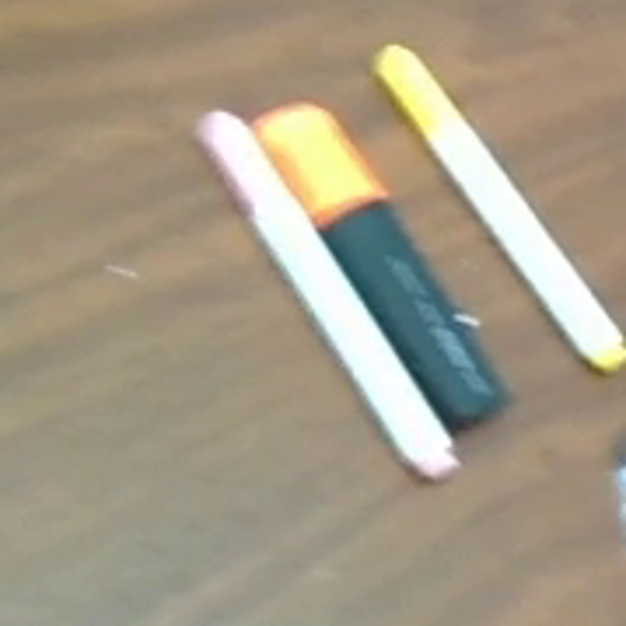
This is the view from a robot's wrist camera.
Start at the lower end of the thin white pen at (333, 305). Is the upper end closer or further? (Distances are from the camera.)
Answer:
further
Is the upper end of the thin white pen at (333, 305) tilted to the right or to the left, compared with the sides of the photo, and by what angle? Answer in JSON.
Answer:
{"direction": "left", "degrees": 33}
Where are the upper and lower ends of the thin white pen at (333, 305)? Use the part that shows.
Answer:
(209, 114) and (444, 476)
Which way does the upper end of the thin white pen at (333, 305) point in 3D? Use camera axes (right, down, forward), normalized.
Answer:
(-0.50, -0.79, 0.34)
